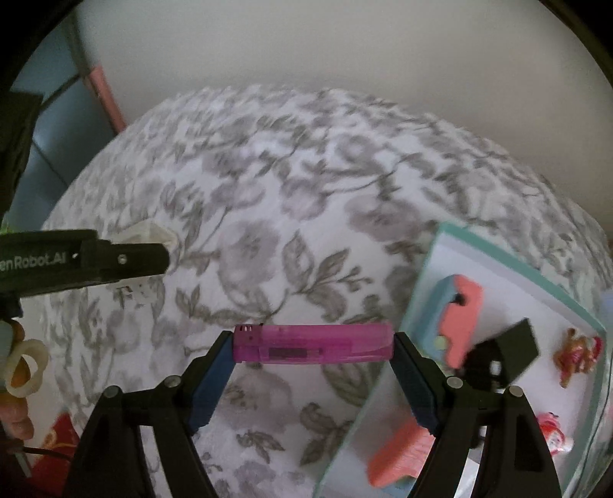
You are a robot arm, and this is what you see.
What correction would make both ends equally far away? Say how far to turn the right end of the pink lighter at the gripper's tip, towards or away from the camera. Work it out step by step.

Ends: right (394,341); left (233,343)
Axis, left to right (right, down, forward): x=1.00, y=-0.02, z=-0.03
Result: 0°.

